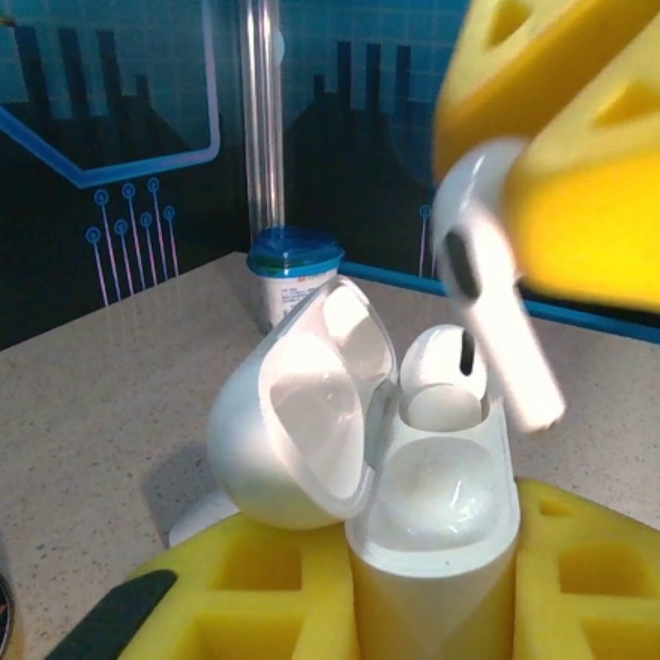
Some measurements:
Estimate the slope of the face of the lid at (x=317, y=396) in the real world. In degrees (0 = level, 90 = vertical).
49°
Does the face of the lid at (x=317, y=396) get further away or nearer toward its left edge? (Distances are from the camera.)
nearer
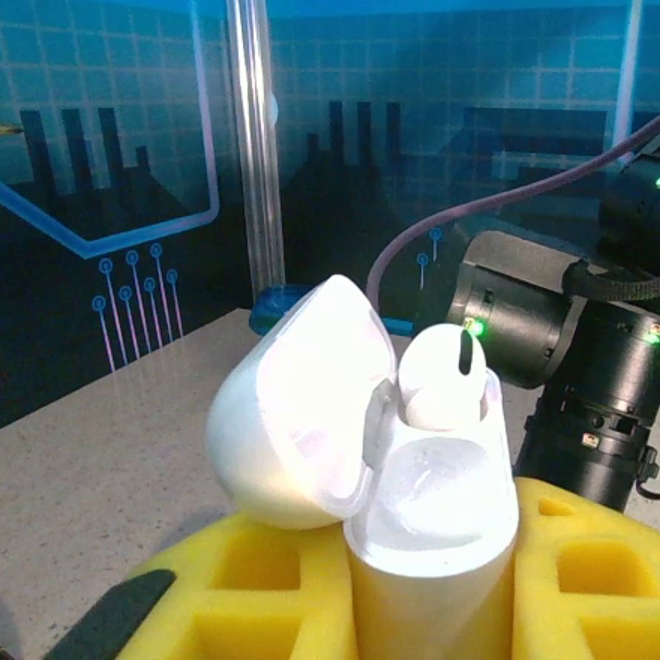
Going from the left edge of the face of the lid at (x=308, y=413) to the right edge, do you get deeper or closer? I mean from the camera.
deeper
